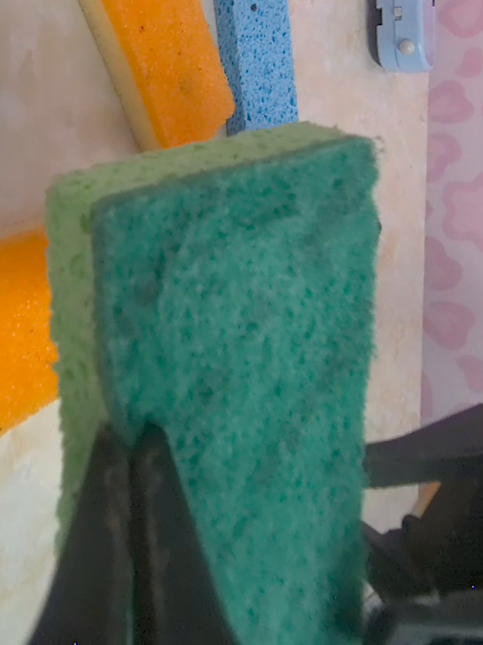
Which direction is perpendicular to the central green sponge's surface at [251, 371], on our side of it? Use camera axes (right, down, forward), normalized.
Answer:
[0.72, 0.33, -0.61]
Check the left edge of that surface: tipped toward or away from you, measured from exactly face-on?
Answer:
Toward
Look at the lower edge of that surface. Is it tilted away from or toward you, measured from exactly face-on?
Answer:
Away
